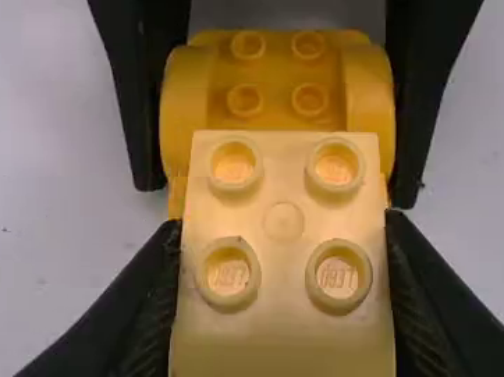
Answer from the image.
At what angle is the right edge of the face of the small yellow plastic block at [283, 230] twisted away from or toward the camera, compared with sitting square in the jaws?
1 degree toward

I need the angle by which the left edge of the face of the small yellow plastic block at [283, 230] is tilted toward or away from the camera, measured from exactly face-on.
2 degrees away

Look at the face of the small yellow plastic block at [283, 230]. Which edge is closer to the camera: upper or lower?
Lower

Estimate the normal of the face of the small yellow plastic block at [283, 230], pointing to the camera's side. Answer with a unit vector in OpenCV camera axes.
(-0.08, -0.25, -0.96)

